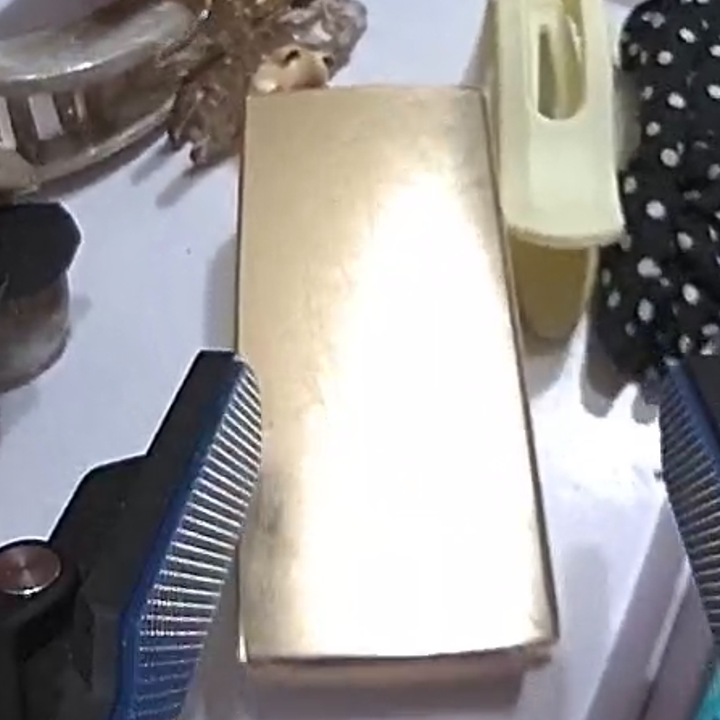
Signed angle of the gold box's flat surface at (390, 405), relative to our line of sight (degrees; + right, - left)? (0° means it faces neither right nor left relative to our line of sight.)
-2
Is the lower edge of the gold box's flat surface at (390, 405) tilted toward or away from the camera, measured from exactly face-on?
Toward.
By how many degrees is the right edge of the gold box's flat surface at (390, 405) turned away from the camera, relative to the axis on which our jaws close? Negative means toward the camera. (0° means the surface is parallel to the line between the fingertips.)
2
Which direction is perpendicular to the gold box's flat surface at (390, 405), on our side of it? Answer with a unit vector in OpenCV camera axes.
(-0.05, -0.40, -0.92)
